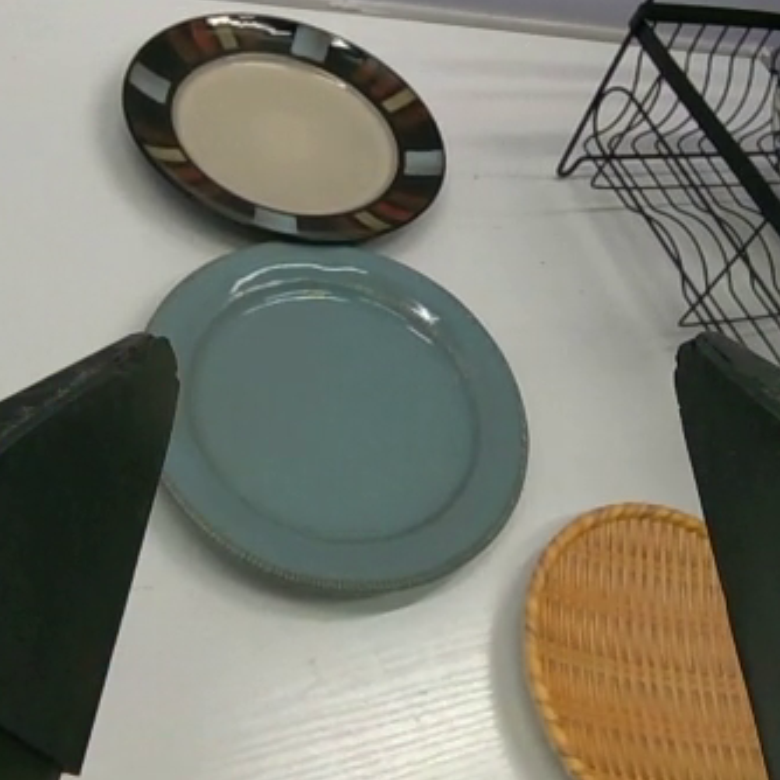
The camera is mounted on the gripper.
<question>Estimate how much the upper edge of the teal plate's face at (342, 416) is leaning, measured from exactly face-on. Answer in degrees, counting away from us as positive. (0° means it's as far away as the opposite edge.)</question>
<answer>32</answer>
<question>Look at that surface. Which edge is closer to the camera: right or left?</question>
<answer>The left edge.</answer>
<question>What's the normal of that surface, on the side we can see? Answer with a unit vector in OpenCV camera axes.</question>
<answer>(0.30, -0.53, -0.79)</answer>
